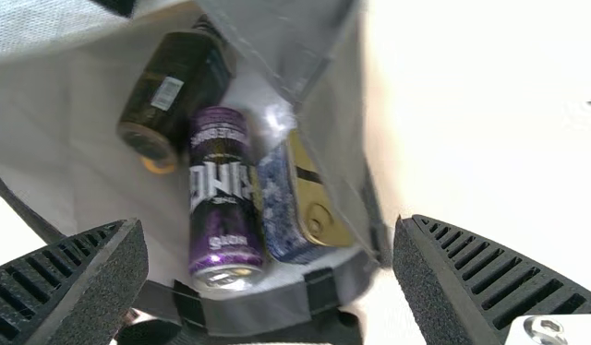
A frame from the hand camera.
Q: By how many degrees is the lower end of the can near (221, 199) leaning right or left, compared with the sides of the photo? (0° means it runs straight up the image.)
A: right by 4 degrees
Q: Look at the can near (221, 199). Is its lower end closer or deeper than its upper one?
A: closer
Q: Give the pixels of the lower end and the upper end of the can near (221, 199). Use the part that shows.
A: (228, 291) and (214, 107)
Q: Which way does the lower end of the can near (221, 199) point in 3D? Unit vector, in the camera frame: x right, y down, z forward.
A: (0.16, 0.83, -0.53)
